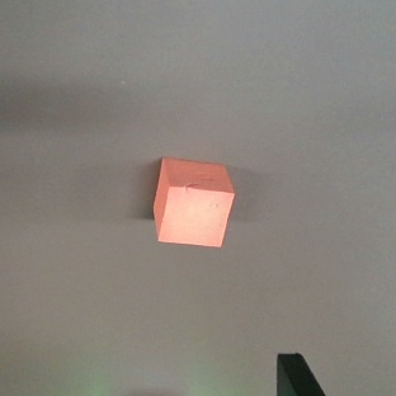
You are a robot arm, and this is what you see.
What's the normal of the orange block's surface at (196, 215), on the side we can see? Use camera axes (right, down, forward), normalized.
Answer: [0.12, 0.49, -0.86]
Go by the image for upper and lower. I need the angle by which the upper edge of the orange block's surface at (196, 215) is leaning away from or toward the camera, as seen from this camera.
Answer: toward the camera by 31°
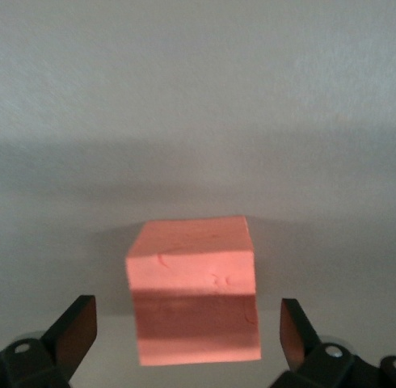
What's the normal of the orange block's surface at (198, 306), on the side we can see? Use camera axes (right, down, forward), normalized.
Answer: [-0.05, 0.18, -0.98]
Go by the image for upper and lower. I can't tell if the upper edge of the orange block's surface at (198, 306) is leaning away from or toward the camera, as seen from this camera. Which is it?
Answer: toward the camera
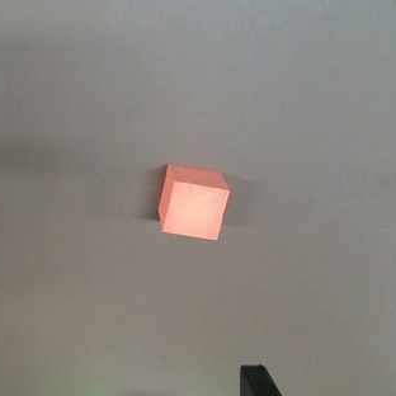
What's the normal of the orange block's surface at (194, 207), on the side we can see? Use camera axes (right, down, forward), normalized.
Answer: [0.10, 0.35, -0.93]
